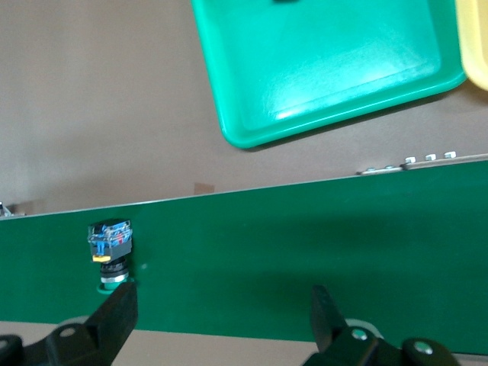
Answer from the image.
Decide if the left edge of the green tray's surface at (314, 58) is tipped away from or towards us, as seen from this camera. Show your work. Normal (right, down, forward): [-0.35, 0.06, -0.93]
Result: away
